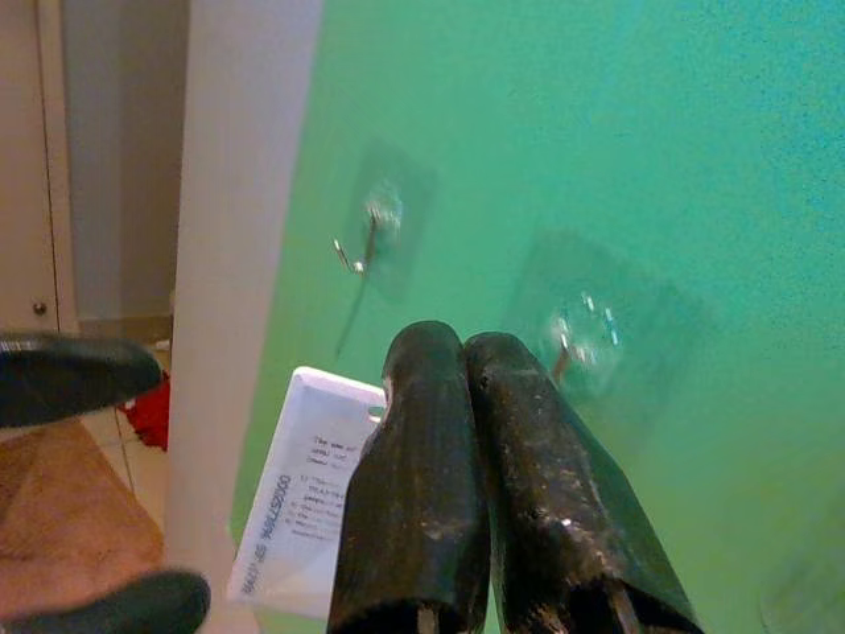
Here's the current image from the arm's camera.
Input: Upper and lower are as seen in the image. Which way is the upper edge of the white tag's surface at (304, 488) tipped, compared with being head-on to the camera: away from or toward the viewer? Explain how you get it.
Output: Normal (right, down, forward): [0.05, 0.38, -0.93]
Result: toward the viewer
